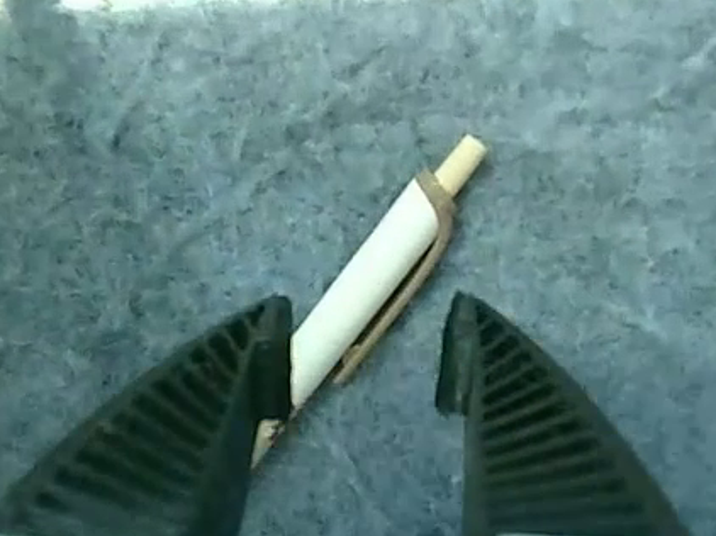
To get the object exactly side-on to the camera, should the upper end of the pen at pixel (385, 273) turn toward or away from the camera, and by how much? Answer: turn it 20° away from the camera
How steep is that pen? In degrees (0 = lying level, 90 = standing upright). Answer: 1°
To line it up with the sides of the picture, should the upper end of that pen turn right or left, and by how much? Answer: turn it 35° left
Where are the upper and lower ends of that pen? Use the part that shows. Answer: (479, 140) and (287, 411)
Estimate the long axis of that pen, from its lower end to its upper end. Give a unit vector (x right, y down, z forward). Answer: [0.54, -0.77, -0.35]
